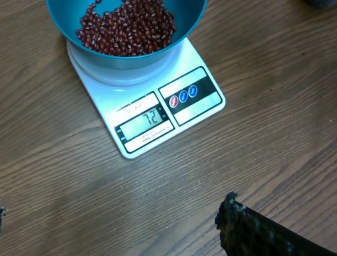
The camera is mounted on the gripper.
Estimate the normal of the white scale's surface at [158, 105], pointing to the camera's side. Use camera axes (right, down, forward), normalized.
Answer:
x=0.25, y=-0.11, z=-0.96
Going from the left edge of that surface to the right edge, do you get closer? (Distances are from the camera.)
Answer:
No.
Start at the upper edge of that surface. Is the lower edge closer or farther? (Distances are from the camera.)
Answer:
Closer.
